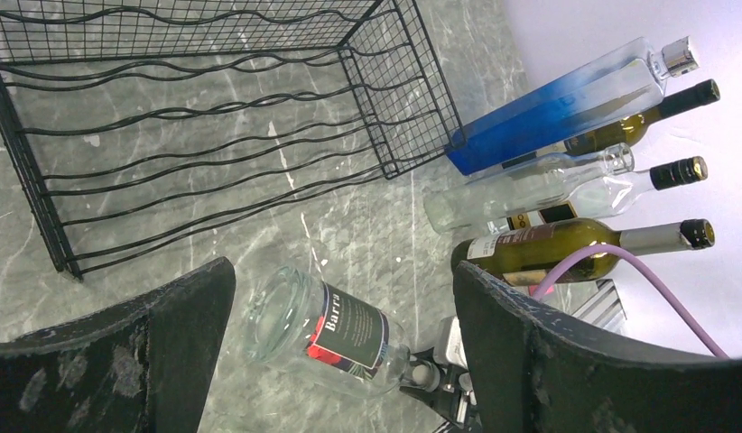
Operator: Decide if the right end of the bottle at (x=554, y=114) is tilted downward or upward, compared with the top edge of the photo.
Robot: up
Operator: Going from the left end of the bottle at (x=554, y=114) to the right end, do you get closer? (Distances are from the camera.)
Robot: yes
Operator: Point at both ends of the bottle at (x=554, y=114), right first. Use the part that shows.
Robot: (x=694, y=53) and (x=449, y=159)
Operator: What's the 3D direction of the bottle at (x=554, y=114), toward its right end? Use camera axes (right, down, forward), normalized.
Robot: [0.58, -0.20, -0.79]
